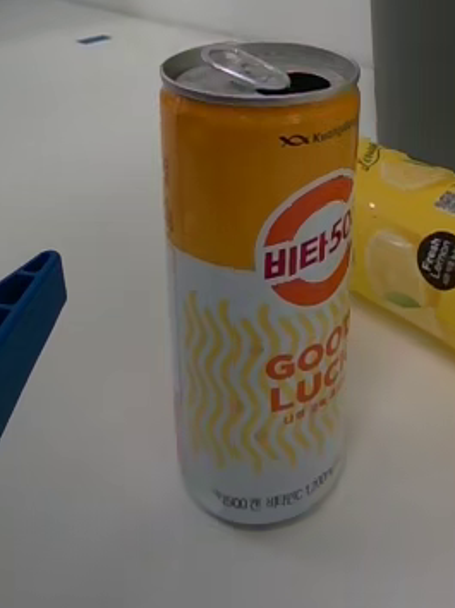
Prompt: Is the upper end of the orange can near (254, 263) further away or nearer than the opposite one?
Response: Nearer

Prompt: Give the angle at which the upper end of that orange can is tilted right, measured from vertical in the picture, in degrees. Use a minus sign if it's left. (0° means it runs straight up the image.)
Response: 0

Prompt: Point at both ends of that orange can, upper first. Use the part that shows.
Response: (253, 44) and (256, 523)

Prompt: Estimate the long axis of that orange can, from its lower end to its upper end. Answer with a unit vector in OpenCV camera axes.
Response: (-0.03, -0.80, -0.60)

